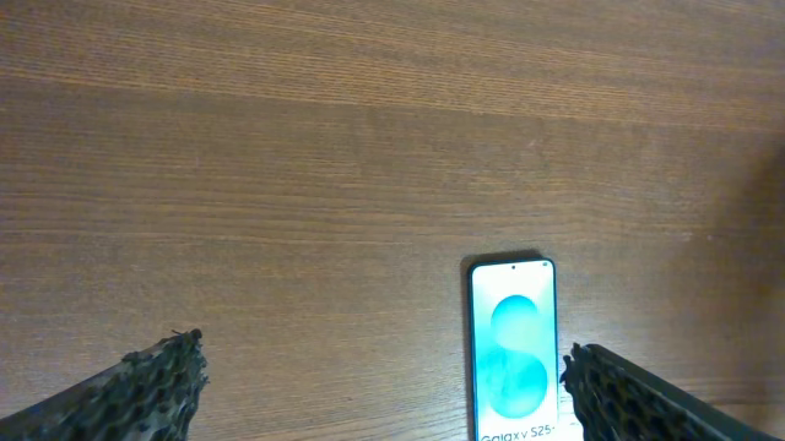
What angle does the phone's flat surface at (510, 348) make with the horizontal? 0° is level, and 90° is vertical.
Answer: 2 degrees
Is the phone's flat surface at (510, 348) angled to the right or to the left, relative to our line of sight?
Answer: Right
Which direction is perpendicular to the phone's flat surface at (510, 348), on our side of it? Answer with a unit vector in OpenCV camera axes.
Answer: (0.20, 0.03, -0.98)
